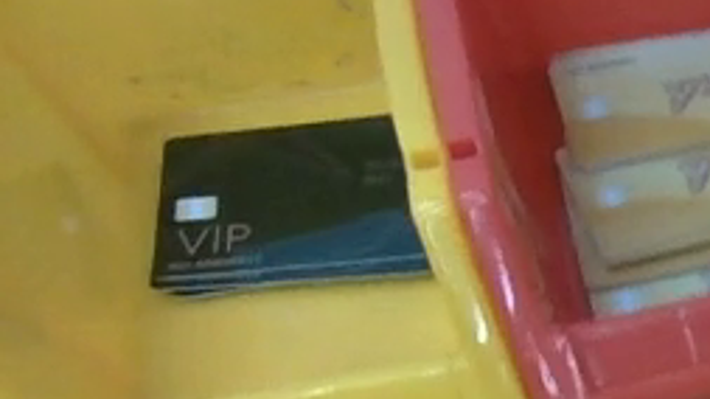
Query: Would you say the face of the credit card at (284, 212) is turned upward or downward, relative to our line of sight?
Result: upward
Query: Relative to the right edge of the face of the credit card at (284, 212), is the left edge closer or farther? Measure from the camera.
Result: farther
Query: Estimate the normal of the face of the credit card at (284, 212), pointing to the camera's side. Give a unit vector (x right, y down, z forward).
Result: [-0.35, -0.61, -0.71]
